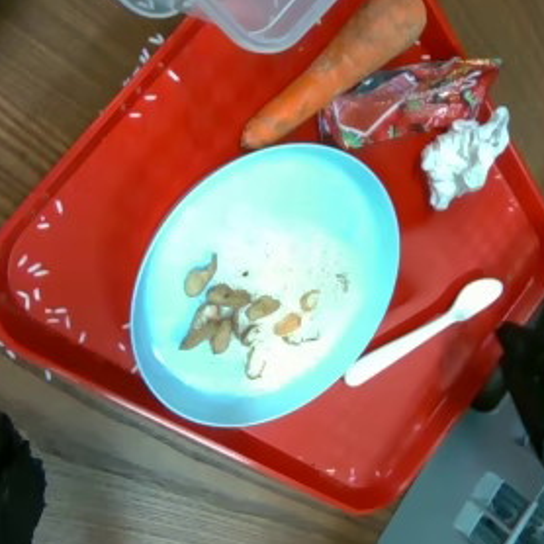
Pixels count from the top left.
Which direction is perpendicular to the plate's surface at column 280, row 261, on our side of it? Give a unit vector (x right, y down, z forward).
x=0.47, y=0.36, z=-0.80
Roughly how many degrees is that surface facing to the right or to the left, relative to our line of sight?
31° right
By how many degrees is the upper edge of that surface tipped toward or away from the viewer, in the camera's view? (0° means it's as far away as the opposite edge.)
24° toward
